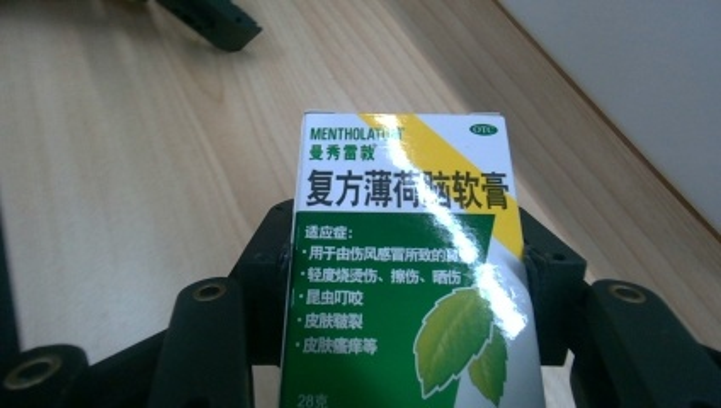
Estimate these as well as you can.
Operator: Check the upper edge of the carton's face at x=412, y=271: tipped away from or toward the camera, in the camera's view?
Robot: Away
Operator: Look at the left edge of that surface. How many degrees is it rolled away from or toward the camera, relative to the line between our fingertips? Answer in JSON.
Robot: {"direction": "away", "degrees": 2}
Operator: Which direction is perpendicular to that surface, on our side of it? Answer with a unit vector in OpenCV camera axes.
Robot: (-0.02, -0.32, -0.95)
